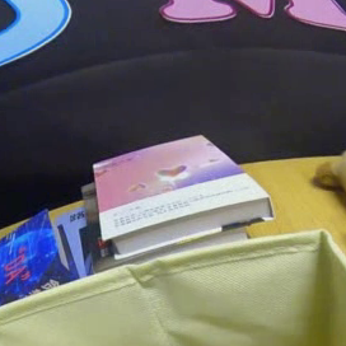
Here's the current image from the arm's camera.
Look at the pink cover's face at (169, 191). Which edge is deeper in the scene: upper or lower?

Upper

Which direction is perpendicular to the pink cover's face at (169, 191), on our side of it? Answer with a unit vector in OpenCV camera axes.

x=-0.27, y=-0.89, z=-0.38

